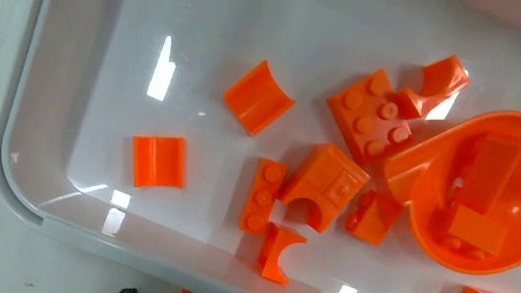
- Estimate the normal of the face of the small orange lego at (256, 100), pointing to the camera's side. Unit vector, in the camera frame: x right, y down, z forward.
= [0.04, -0.06, -1.00]
